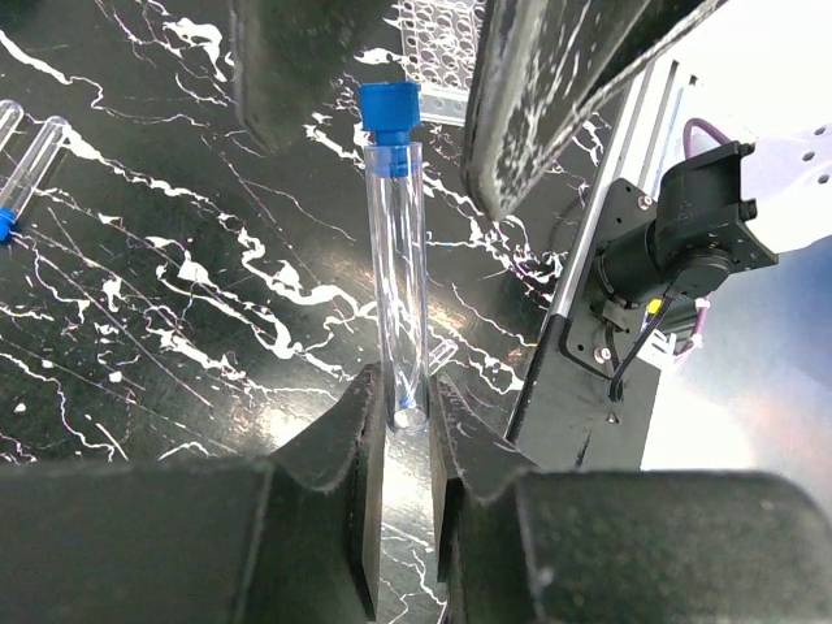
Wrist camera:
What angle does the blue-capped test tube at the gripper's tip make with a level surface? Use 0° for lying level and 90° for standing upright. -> 35 degrees
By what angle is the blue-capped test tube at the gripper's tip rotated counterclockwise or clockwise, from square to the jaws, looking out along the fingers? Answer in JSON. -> {"direction": "CCW", "degrees": 4}
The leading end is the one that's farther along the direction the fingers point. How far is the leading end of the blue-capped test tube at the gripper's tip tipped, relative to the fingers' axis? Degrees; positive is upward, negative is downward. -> 64
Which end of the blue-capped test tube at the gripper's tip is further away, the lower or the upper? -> the lower end
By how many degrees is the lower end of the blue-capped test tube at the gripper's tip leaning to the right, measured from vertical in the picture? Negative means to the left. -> 4
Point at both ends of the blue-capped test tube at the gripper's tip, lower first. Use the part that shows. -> [409, 431] and [388, 83]
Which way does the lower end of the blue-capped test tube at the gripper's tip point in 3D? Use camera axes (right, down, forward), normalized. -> (0.05, 0.92, 0.40)
